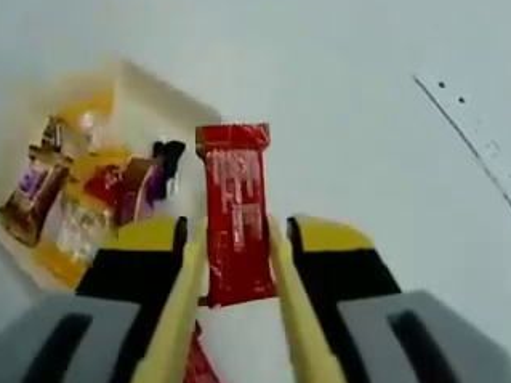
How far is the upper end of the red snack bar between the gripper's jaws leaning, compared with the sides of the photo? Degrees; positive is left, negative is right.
6

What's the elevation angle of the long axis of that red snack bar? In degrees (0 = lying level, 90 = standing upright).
1°.

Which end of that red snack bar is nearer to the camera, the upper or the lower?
The lower end.

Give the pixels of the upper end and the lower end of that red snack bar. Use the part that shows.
(228,124) and (246,304)

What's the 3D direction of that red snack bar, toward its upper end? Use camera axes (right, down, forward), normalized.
[-0.12, -0.94, 0.33]

